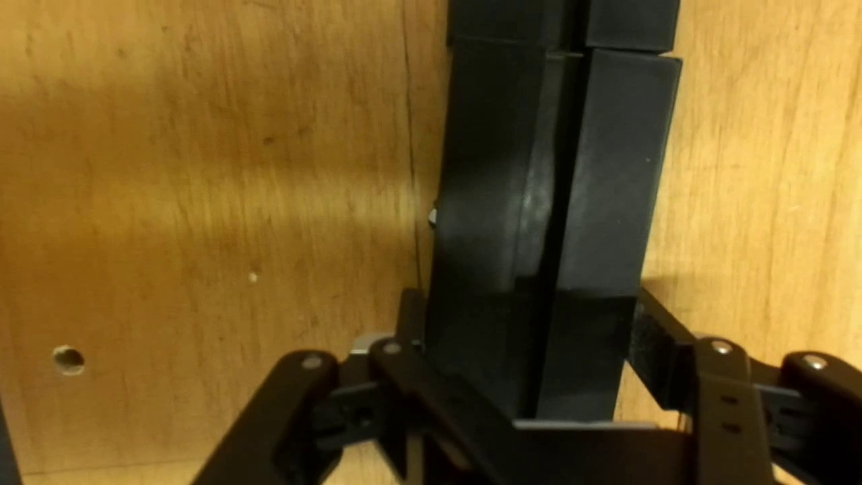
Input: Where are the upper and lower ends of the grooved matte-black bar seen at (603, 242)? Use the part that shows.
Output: (635, 50) and (572, 426)
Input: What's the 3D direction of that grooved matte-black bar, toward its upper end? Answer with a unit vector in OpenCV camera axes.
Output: [0.08, -0.97, -0.22]
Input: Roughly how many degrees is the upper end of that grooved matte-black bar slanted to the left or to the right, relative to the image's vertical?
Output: 10° right
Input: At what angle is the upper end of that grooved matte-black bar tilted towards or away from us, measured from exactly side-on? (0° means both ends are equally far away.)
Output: 12° towards
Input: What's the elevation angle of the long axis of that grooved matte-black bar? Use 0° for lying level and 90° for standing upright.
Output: 1°
